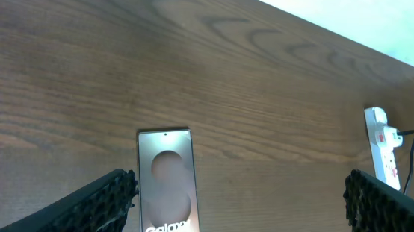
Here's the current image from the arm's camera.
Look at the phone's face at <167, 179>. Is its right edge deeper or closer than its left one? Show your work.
Normal (right, down, forward): [0.36, -0.20, -0.91]
Result: deeper
